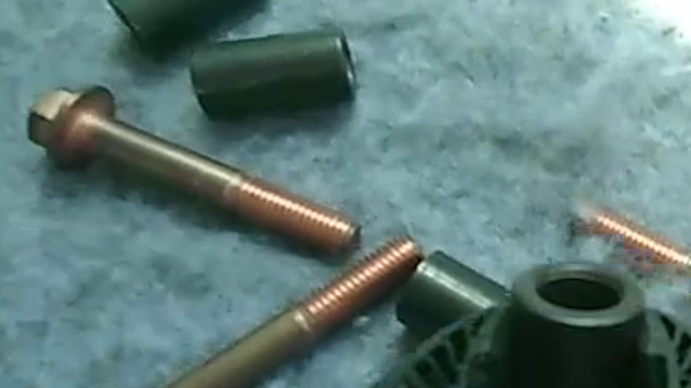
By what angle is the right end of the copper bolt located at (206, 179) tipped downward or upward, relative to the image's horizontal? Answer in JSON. {"direction": "down", "degrees": 23}
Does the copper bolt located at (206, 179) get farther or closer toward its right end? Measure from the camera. closer
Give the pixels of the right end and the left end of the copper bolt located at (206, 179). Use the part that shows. (357, 244) and (33, 105)
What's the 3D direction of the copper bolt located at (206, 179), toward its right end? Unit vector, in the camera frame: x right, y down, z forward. (0.88, 0.40, -0.23)
